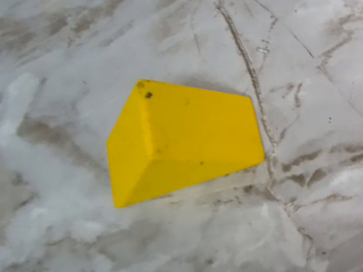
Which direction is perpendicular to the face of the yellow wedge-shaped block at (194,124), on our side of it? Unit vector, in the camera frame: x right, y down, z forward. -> [0.33, -0.48, -0.81]
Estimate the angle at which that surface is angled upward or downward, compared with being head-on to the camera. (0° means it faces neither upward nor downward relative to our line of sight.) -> up by 32°
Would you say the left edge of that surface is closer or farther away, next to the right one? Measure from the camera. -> closer
